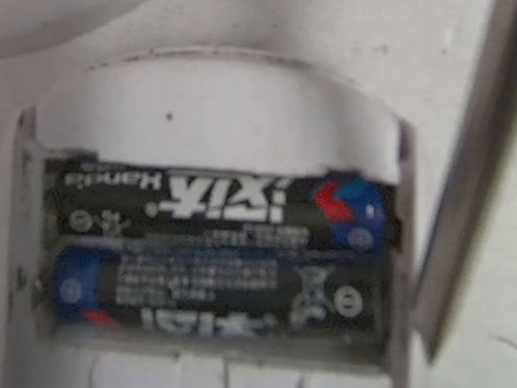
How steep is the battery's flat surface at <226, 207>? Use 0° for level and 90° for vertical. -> 13 degrees.
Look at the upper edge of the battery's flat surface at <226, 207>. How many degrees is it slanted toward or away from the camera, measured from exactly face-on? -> 1 degree away.
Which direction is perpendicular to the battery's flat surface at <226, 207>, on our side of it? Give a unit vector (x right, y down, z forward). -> (0.02, -0.03, -1.00)
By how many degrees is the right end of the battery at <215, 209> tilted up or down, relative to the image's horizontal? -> 4 degrees down.
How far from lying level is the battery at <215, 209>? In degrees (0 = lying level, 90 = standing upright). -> 2 degrees.
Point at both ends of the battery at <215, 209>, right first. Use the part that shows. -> <396, 220> and <42, 198>
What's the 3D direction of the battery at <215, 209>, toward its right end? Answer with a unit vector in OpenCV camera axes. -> (1.00, 0.04, 0.02)
